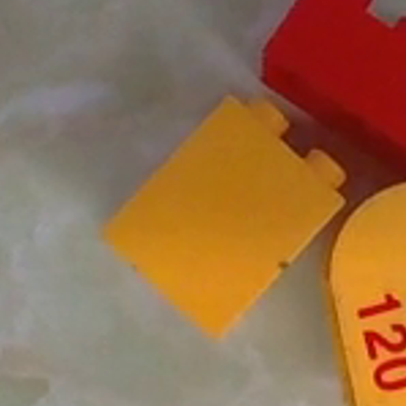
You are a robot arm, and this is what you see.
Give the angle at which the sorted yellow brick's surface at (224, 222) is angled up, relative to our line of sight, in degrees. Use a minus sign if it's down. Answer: 3
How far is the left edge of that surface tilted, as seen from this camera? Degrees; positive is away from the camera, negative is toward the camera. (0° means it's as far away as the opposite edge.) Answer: 1
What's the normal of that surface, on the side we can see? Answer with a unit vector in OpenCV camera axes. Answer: x=-0.04, y=-0.07, z=-1.00
